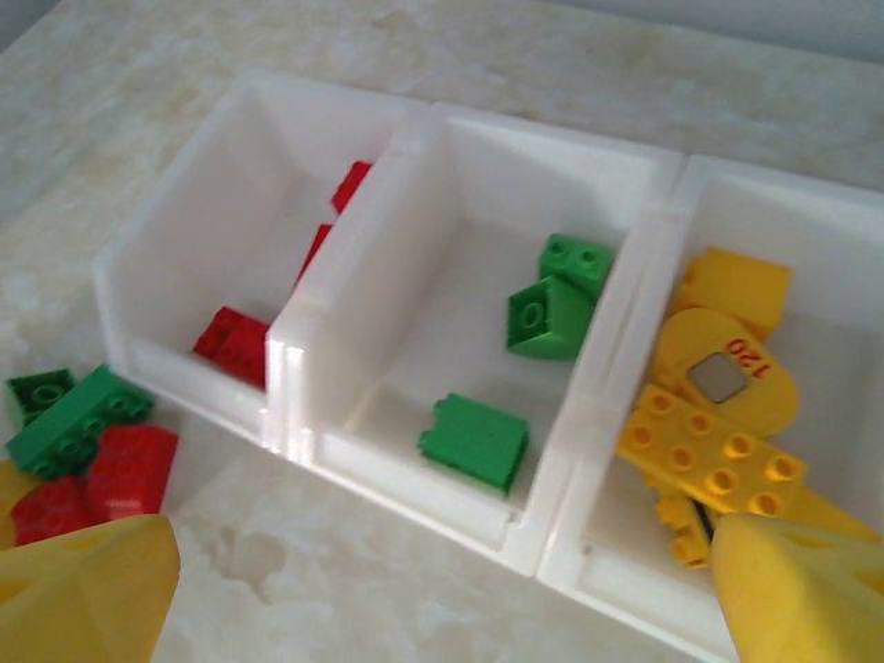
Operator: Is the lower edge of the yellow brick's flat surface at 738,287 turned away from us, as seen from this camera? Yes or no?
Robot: No.
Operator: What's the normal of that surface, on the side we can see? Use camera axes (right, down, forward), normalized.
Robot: [-0.18, -0.41, -0.90]
